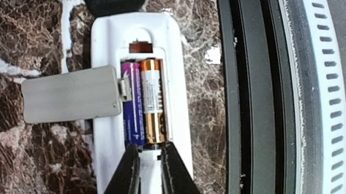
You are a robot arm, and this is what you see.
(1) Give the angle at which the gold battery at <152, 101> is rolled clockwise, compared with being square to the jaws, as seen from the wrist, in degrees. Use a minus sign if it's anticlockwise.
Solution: -6
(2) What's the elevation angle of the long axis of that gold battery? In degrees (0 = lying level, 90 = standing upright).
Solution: 3 deg
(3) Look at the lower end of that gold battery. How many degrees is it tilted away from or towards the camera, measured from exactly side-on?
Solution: Away from the camera by 1 deg
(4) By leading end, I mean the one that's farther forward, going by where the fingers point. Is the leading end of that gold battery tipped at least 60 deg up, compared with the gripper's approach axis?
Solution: No
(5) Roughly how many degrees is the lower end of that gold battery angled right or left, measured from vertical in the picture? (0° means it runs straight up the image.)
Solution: Right by 5 deg
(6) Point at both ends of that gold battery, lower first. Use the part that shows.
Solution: <156, 143> and <149, 59>
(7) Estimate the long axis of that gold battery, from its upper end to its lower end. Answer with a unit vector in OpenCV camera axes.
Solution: (0.10, 0.99, 0.00)
